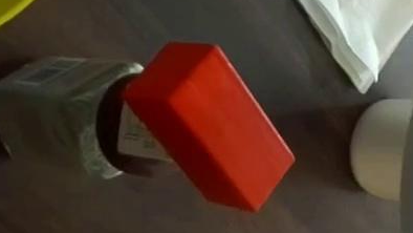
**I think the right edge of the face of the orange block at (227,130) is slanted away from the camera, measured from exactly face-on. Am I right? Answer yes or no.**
Yes

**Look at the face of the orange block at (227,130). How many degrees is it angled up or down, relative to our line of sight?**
7° down

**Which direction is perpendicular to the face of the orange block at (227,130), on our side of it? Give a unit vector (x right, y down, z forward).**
x=0.63, y=0.07, z=-0.77

